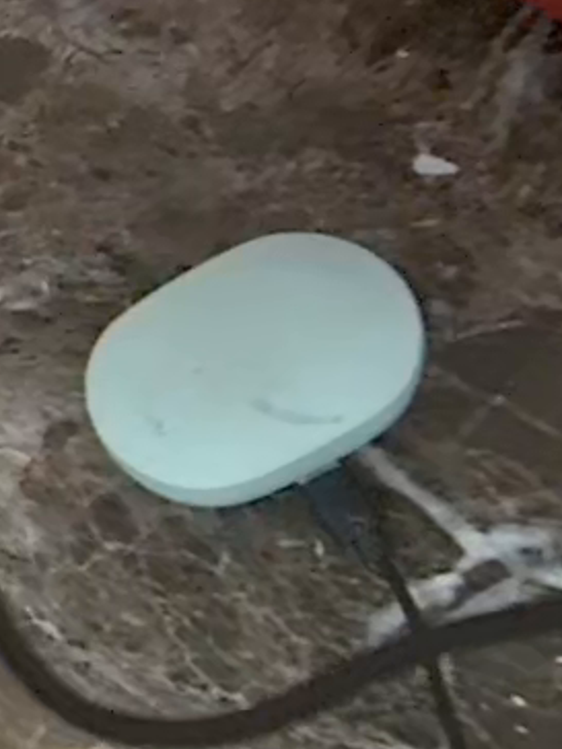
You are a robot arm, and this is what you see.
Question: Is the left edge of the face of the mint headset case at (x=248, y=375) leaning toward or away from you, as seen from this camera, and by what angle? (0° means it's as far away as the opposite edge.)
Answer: 1° away

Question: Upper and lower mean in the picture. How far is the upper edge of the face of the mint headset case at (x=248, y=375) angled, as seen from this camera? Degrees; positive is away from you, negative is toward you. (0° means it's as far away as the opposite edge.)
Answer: 15

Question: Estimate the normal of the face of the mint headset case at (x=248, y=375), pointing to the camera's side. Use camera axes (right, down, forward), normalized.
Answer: (-0.01, -0.26, -0.97)

